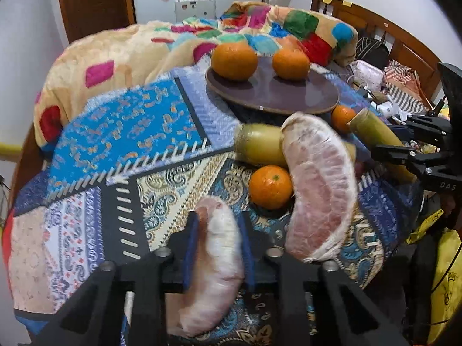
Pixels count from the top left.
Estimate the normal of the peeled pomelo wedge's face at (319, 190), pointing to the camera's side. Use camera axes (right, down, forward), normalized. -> (-0.41, -0.20, -0.89)
